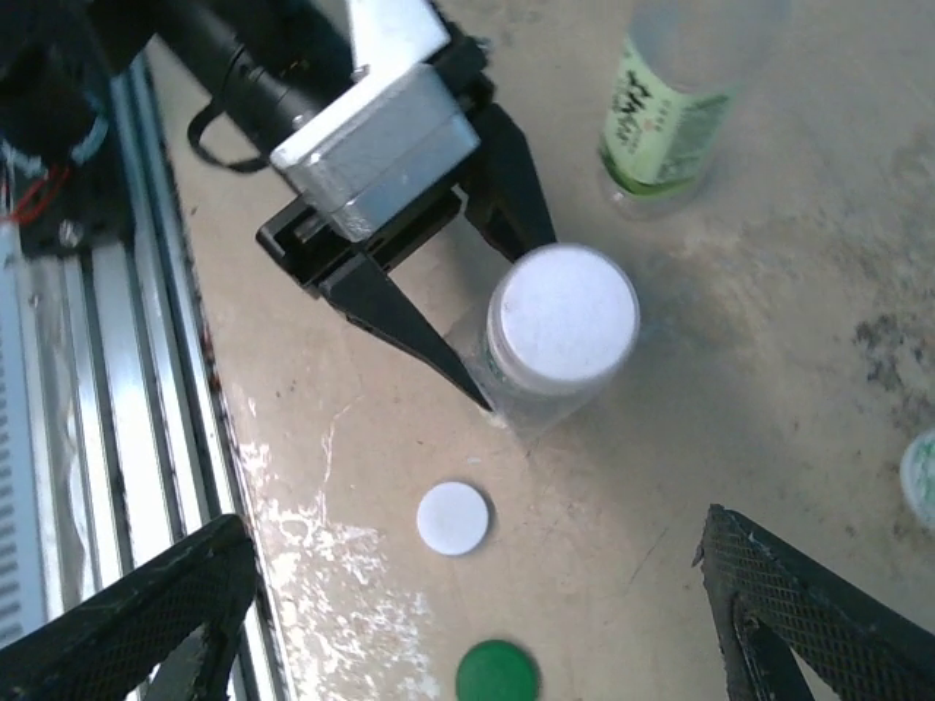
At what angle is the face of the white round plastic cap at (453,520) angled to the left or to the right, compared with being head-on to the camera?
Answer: Left by 2°
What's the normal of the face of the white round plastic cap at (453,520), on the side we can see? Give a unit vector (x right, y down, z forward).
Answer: [-0.02, -0.35, -0.94]
